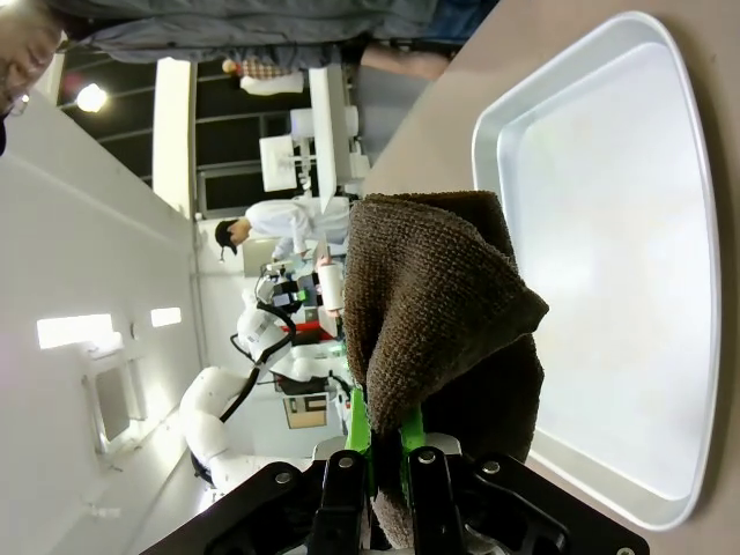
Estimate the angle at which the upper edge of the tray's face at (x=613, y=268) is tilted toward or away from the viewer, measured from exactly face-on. toward by 7°
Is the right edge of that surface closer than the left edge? yes
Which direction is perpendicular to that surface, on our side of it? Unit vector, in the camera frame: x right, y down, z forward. [-0.98, 0.10, -0.19]
